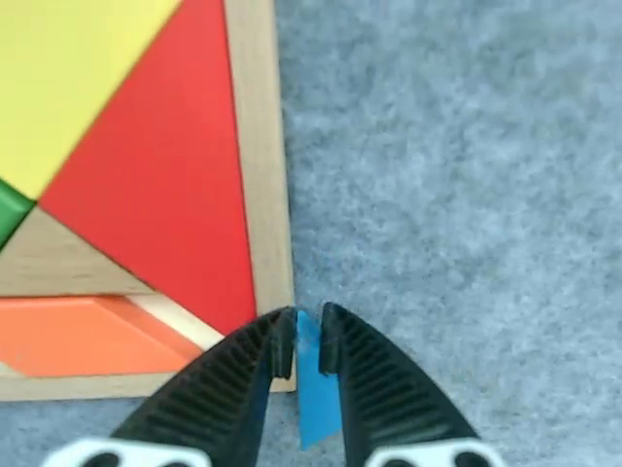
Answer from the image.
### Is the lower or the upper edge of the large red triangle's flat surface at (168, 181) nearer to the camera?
upper

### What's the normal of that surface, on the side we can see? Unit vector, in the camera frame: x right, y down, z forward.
(-0.01, 0.45, -0.89)

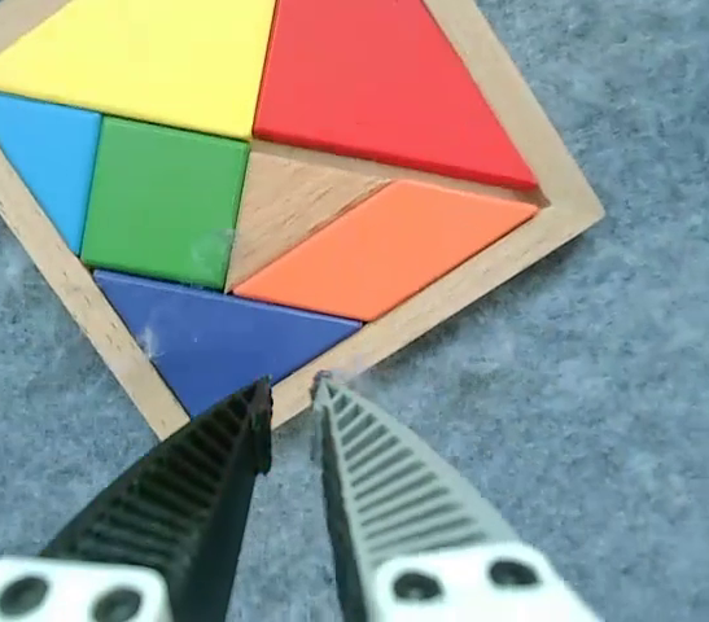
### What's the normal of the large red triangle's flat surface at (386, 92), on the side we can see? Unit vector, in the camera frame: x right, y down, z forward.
(0.10, 0.07, -0.99)

